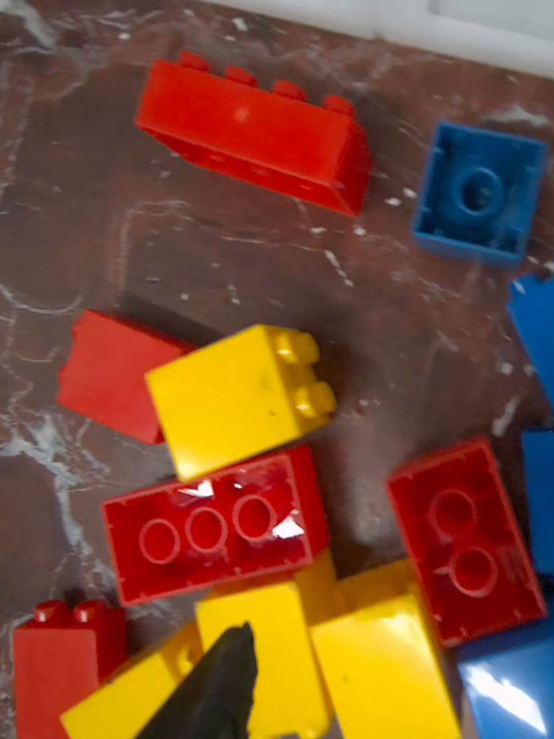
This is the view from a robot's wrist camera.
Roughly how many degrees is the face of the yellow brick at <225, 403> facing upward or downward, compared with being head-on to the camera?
Downward by 5 degrees

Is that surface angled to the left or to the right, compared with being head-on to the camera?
To the left

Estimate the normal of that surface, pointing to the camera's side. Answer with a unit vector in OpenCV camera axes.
[-0.38, 0.02, -0.93]

